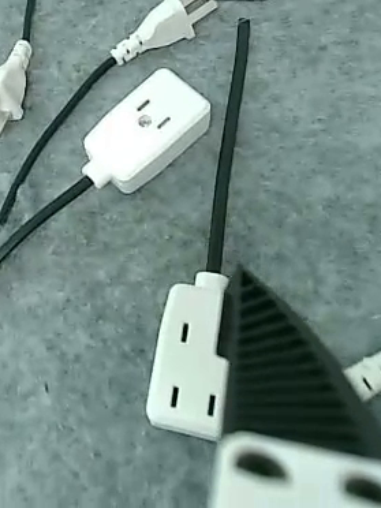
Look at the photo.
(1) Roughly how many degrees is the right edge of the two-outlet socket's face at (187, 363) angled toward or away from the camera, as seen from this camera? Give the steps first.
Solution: Normal (right, down, forward): [-0.03, -0.35, -0.94]
Result: 2 degrees toward
